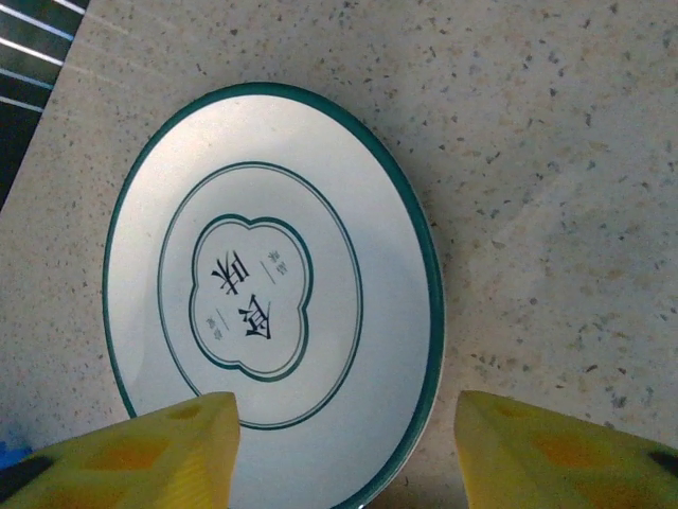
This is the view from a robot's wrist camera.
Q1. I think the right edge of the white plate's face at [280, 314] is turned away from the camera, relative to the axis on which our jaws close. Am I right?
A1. No.

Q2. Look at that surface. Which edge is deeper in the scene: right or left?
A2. Left.

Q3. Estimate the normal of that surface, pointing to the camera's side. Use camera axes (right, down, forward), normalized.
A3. x=-0.50, y=0.02, z=-0.87

